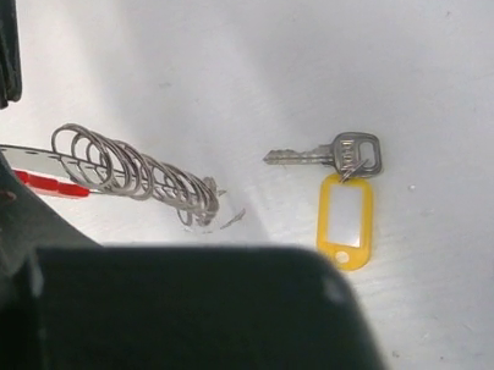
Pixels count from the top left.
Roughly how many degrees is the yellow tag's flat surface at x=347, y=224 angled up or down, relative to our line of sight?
up by 8°

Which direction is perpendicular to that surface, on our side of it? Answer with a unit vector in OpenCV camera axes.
x=-0.20, y=-0.20, z=-0.96

